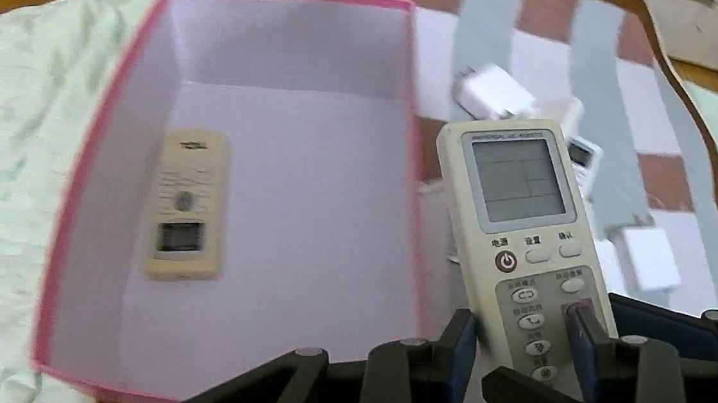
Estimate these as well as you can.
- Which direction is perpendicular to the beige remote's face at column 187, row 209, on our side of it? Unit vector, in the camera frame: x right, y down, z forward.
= x=0.06, y=-0.51, z=-0.86
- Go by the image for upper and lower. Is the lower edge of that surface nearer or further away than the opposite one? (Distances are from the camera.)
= Nearer
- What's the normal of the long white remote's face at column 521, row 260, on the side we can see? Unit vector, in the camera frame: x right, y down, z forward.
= x=-0.14, y=-0.29, z=-0.95
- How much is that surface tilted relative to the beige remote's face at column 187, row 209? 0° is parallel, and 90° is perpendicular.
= 18°
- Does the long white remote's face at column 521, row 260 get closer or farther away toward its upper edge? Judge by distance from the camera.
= Farther away
